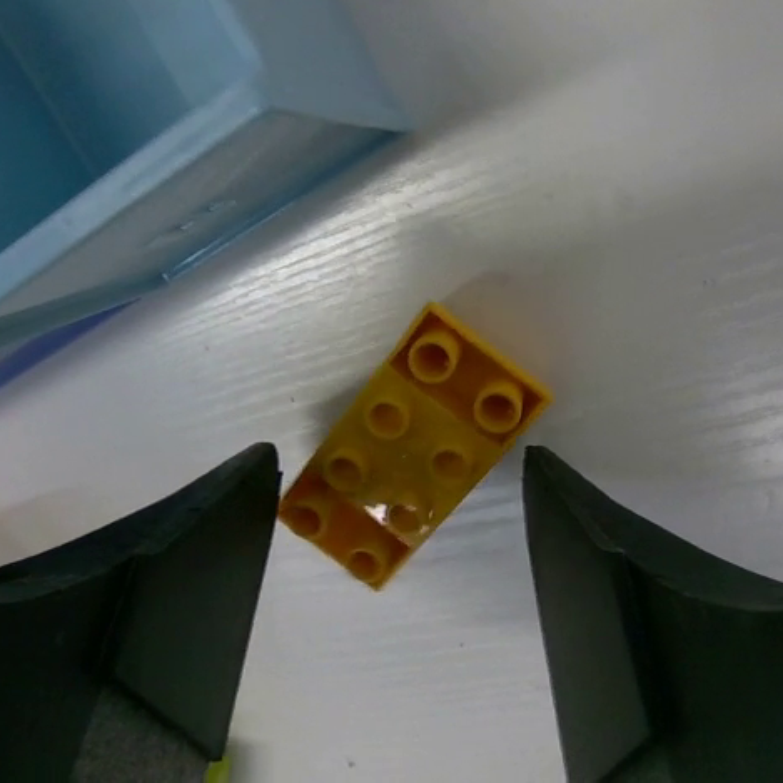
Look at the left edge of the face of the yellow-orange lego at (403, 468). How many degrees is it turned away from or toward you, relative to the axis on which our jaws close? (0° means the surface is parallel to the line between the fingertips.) 9° away.
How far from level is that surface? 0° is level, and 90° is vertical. 7°.
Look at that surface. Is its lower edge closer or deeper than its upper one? Deeper.
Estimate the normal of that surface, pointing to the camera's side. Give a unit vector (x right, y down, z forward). [-0.22, 0.22, -0.95]
